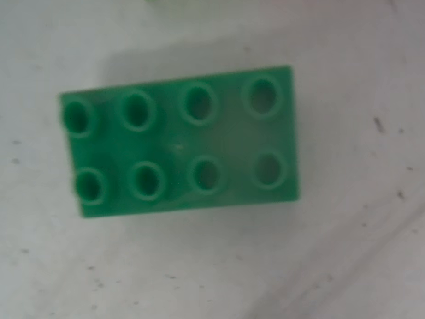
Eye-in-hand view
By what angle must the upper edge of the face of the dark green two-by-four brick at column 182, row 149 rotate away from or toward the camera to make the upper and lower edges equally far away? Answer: turn it 4° toward the camera
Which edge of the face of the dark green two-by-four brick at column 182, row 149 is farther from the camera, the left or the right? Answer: left
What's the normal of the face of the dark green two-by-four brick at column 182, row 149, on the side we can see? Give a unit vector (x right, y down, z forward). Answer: [-0.26, -0.04, -0.96]
